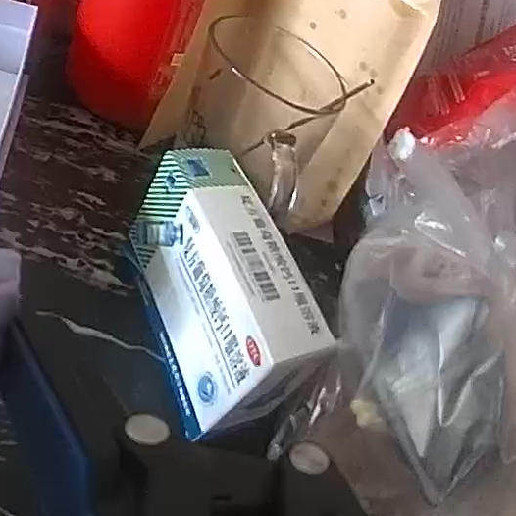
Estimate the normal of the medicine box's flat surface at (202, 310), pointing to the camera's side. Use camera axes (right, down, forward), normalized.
x=-0.74, y=0.07, z=-0.67

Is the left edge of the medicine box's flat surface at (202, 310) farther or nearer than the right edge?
farther

